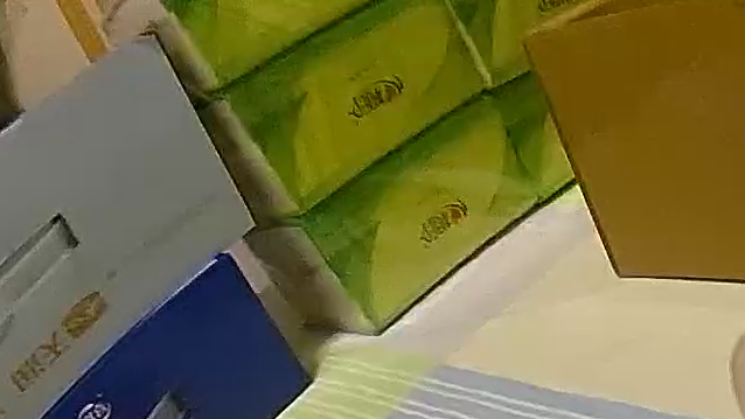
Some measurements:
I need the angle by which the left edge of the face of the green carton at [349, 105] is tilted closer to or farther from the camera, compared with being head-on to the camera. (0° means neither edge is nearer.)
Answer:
Closer by 27°
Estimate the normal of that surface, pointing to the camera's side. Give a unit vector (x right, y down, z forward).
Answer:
[0.48, -0.05, -0.88]
